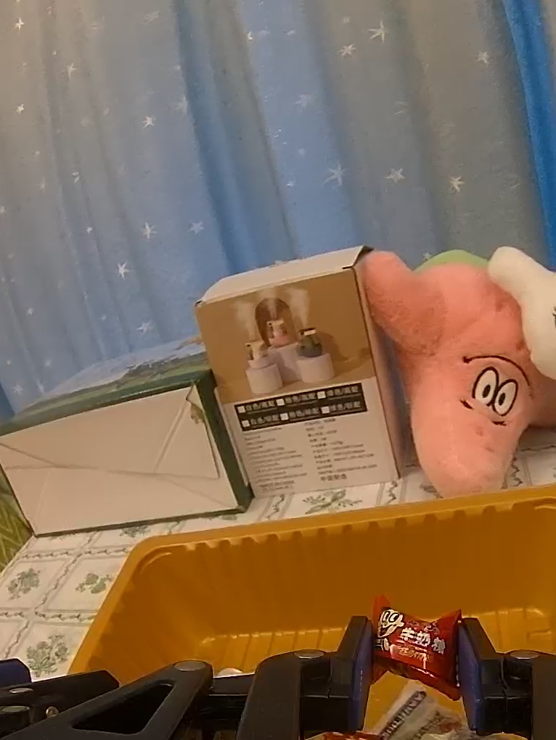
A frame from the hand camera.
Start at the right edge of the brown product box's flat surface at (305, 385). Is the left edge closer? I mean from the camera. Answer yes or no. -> No
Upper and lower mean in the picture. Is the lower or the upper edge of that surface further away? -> The lower edge
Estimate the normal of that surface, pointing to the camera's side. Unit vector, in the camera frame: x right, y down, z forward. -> [-0.27, 0.32, -0.91]
